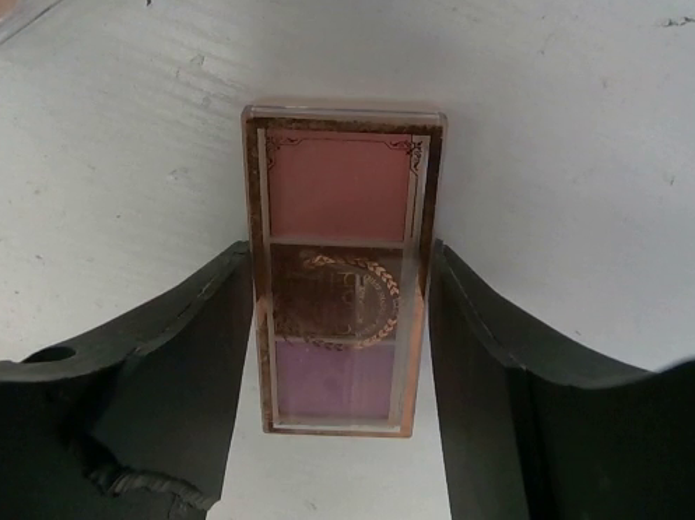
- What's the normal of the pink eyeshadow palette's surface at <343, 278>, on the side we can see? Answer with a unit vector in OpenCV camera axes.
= [-0.07, 0.54, -0.84]
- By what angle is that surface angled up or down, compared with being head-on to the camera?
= 35° down.
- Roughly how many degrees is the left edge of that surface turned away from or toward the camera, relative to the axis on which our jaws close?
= 2° away from the camera.
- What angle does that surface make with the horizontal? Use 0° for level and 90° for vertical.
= 3°.
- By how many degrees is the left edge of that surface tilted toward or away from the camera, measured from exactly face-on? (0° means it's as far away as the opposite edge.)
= 5° away from the camera.
